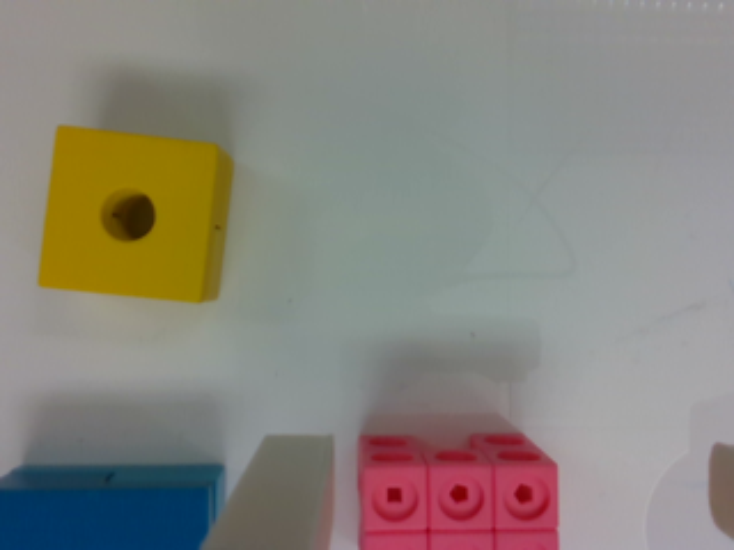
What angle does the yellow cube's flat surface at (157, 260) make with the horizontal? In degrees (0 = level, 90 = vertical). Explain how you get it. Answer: Normal (right, down, forward): [0.04, -0.02, -1.00]
Up: [0.03, -0.02, -1.00]
Result: 0°
